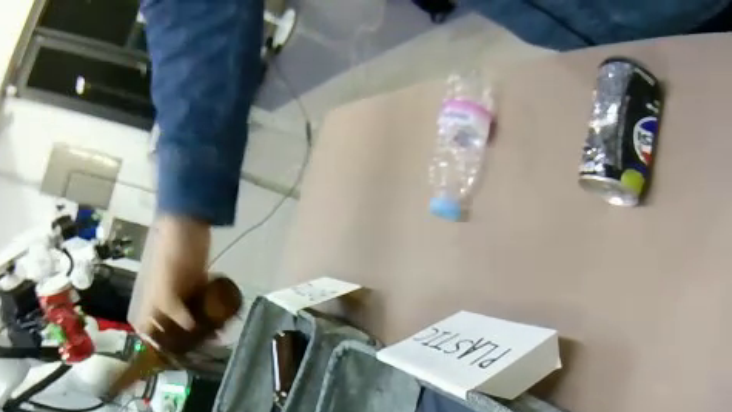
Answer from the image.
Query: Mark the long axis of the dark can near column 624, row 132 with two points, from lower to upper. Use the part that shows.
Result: column 609, row 202 and column 636, row 61
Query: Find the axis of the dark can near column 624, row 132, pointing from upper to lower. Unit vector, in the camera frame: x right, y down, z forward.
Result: x=-0.31, y=0.94, z=-0.15
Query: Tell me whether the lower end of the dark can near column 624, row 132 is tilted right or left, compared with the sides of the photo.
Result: Left.
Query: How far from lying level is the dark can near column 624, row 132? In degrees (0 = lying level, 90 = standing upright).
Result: 0°.
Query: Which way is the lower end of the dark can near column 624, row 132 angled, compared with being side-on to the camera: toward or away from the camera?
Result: Toward the camera.
